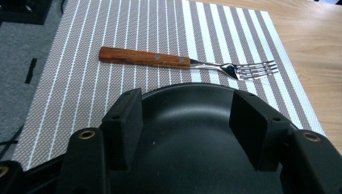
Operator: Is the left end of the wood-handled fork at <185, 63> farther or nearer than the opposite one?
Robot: Nearer
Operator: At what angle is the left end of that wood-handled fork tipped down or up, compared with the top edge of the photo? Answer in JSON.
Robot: {"direction": "up", "degrees": 7}
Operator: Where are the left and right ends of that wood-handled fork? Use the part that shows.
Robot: <99, 53> and <277, 74>
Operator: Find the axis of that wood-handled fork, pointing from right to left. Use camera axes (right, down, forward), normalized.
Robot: [-0.97, -0.07, -0.24]
